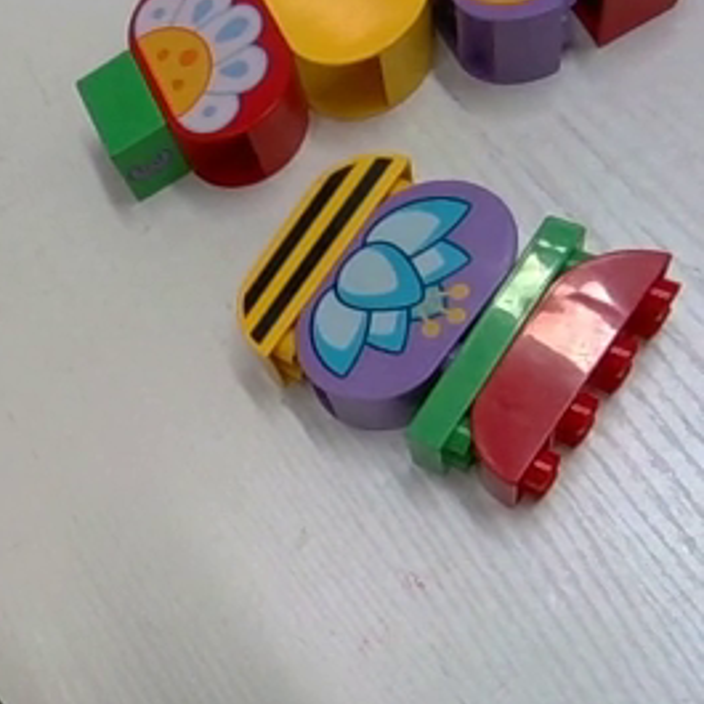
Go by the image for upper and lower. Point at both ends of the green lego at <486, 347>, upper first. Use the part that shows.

<565, 220> and <415, 462>

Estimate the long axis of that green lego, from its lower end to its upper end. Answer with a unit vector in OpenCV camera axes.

x=0.46, y=-0.86, z=0.21

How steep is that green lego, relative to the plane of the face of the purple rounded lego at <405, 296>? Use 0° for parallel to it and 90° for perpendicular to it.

1 degree

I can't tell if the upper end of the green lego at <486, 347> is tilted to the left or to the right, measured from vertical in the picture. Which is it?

To the right

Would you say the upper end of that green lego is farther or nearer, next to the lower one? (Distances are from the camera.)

Farther

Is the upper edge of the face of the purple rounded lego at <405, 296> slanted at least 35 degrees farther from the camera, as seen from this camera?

No

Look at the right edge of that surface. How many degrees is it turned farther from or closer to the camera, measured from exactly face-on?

5 degrees closer to the camera

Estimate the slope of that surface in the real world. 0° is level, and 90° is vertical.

0 degrees

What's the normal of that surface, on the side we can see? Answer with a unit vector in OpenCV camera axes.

x=-0.11, y=-0.31, z=-0.94

